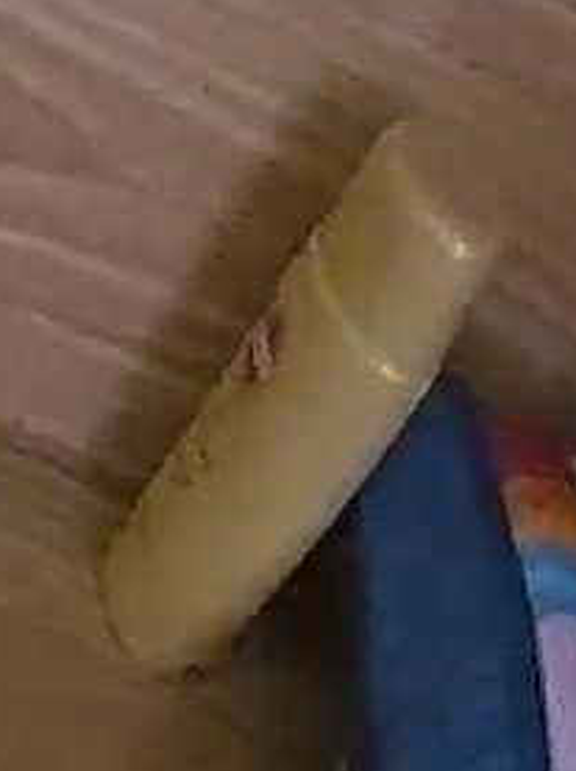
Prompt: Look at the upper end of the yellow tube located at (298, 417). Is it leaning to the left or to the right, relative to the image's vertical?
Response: right

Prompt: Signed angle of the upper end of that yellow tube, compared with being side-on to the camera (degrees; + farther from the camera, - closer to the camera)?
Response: -28

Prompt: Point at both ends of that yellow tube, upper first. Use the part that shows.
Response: (460, 169) and (121, 656)

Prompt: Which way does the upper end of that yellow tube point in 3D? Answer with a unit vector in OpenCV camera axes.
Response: x=0.52, y=-0.72, z=-0.45

